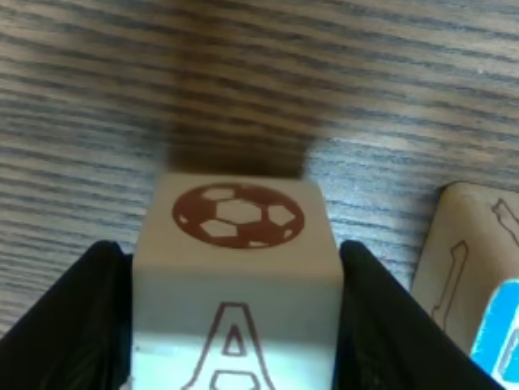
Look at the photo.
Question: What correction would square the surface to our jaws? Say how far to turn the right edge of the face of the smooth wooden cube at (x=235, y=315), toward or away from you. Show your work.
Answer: Normal (right, down, forward): [0.03, 0.33, -0.94]
Line between the fingertips: [1.00, 0.00, 0.08]
Result: Turn it 3 deg away from me

